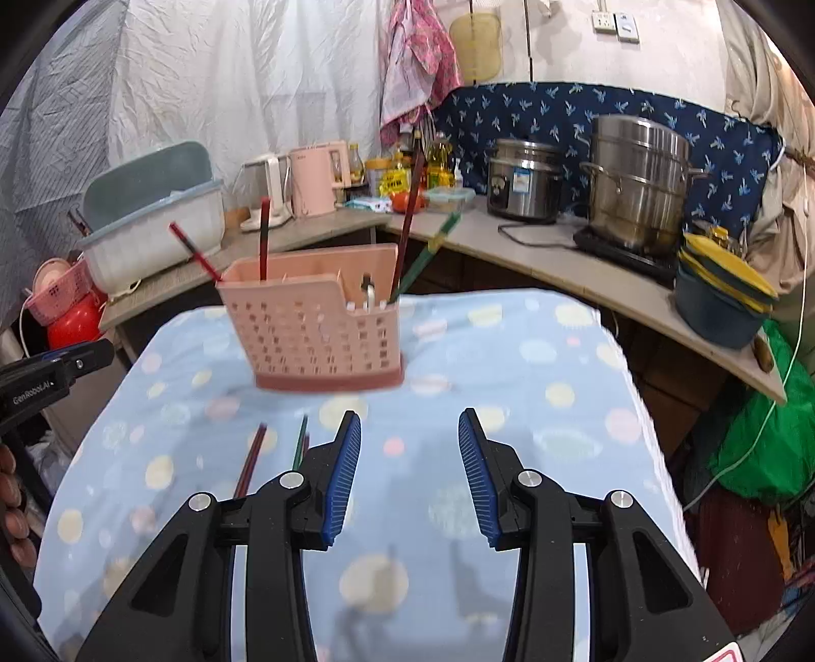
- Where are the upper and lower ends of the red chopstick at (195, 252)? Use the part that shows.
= (170, 223) and (220, 281)
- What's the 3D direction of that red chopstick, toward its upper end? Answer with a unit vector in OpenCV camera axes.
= (-0.38, -0.62, -0.69)
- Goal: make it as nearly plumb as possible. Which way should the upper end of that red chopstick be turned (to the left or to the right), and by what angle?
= turn it 23 degrees to the right
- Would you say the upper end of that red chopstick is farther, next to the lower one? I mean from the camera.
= no
